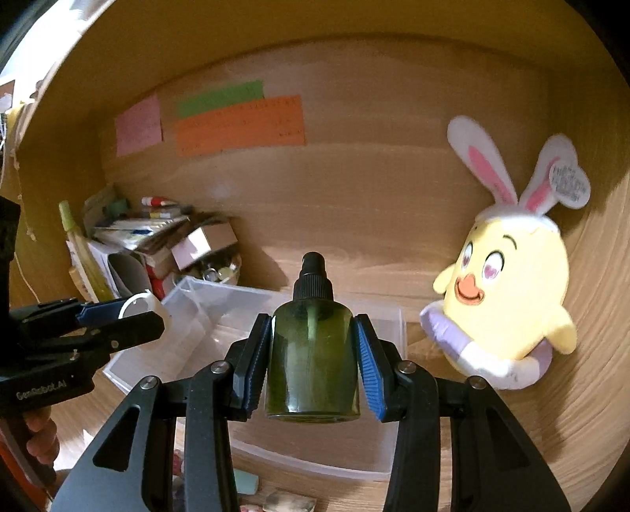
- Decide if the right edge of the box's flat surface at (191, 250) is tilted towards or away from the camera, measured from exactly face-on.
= towards
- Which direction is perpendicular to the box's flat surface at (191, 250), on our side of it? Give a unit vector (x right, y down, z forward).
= [-0.18, 0.26, -0.95]
